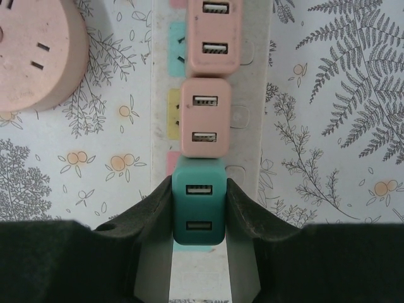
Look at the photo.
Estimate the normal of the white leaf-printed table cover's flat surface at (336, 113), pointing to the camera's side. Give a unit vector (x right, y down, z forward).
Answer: x=0.01, y=0.19, z=-0.98
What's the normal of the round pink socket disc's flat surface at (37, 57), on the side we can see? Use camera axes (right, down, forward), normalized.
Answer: x=0.02, y=0.18, z=-0.98
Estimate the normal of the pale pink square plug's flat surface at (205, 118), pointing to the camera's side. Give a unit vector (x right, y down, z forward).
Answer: x=-0.05, y=0.18, z=-0.98
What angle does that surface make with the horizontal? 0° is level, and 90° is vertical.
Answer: 4 degrees
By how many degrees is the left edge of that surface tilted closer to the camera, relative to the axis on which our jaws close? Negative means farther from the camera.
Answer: -2
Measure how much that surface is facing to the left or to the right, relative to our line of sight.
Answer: 2 degrees left
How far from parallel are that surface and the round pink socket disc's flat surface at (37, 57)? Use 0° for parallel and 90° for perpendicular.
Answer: 4 degrees
